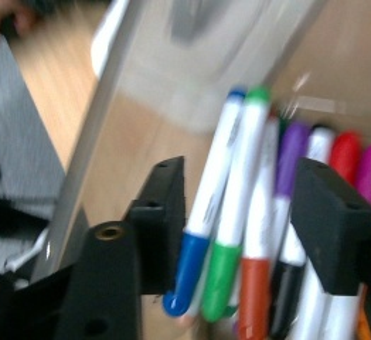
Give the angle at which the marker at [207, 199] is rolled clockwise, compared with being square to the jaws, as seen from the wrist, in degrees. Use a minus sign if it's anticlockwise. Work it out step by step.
Ends: upper [238, 89]; lower [174, 317]
Axis, lower to upper (right, down, forward): x=0.28, y=-0.96, z=0.06
Fingers: x=0.07, y=-0.31, z=0.95
Result: 17

